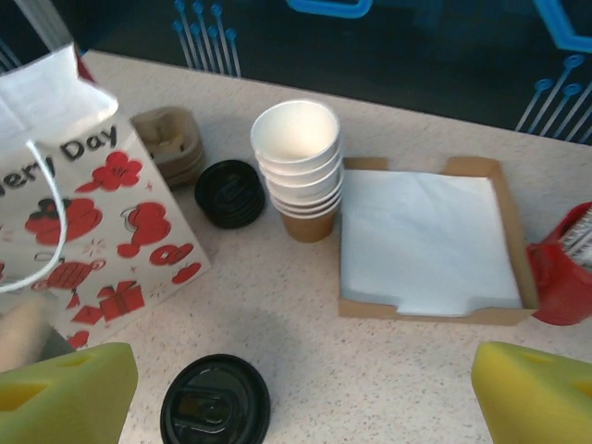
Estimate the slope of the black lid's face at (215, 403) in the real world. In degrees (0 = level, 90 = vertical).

2°.

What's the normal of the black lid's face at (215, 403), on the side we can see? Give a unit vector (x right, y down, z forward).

(-0.05, -0.52, -0.85)

